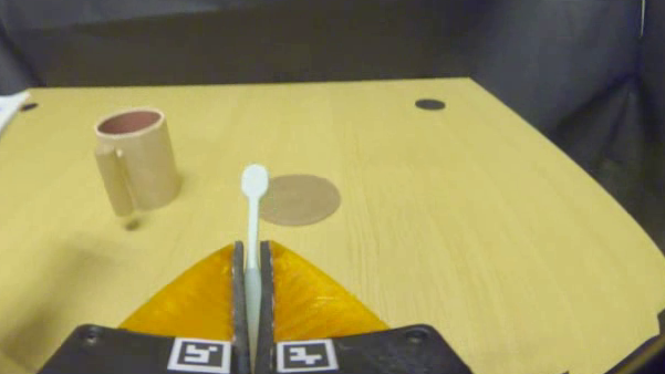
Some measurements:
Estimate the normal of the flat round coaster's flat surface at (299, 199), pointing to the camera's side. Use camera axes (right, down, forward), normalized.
x=0.03, y=-0.78, z=-0.62
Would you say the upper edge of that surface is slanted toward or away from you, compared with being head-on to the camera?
Away.
